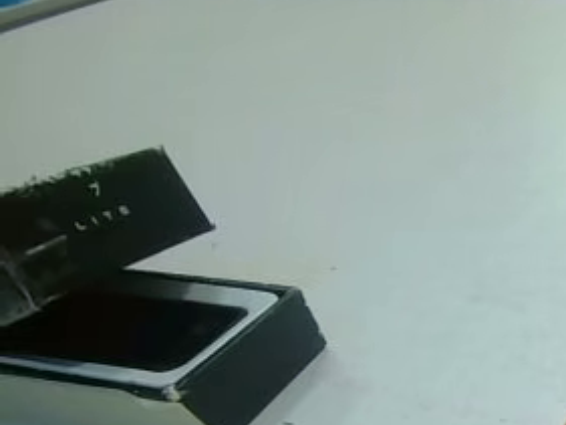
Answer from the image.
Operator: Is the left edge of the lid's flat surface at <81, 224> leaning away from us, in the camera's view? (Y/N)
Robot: N
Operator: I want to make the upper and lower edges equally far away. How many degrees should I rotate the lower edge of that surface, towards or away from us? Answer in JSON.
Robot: {"turn": "away", "degrees": 5}
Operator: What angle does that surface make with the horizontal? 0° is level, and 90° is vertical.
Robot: 81 degrees
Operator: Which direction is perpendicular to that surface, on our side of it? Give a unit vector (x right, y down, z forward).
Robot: (0.61, -0.08, -0.79)
